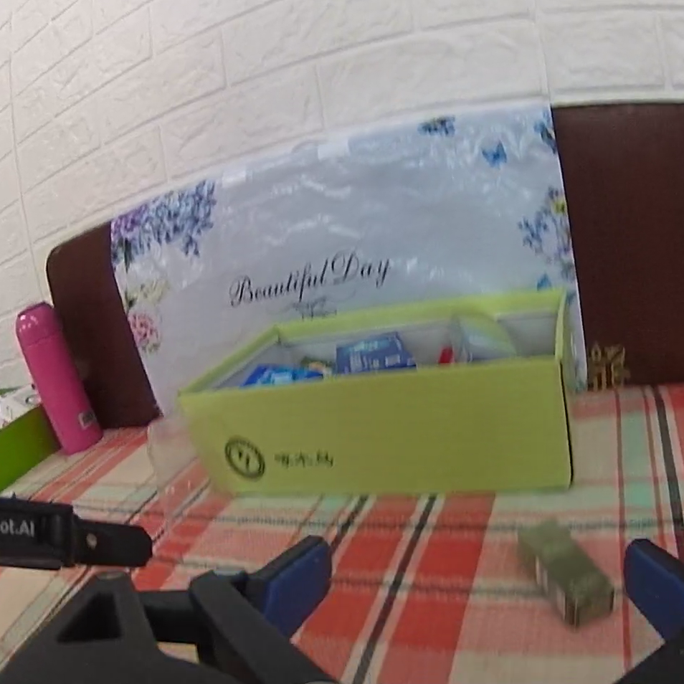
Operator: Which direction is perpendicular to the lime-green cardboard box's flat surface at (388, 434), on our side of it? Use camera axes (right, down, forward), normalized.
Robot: (-0.38, 0.36, -0.85)
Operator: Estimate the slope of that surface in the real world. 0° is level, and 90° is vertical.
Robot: 89 deg
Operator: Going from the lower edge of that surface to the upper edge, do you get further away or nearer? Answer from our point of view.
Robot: nearer
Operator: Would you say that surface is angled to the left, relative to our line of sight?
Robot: yep
